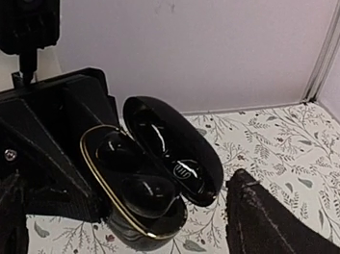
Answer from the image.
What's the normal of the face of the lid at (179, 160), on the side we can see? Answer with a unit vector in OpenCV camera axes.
x=-0.52, y=0.04, z=-0.85
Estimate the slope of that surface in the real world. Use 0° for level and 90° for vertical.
66°
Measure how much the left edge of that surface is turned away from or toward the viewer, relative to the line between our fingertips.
away by 39°
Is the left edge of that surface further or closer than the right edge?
further
